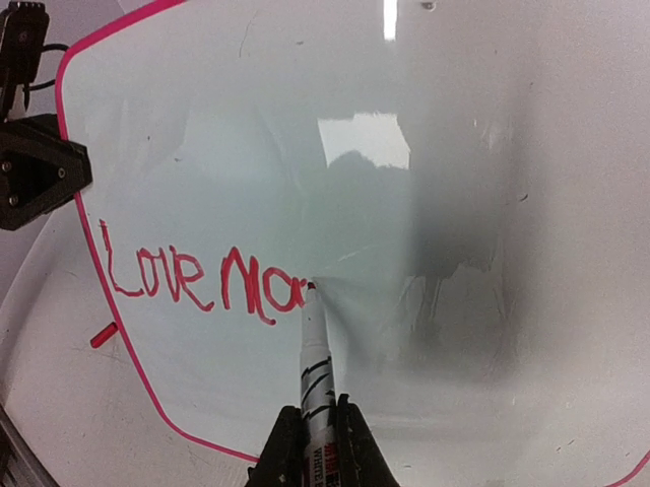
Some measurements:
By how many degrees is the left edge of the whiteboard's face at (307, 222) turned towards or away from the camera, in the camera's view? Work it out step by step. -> Normal (right, down, forward): [-0.29, 0.39, -0.87]
Result: Away from the camera by 21°.
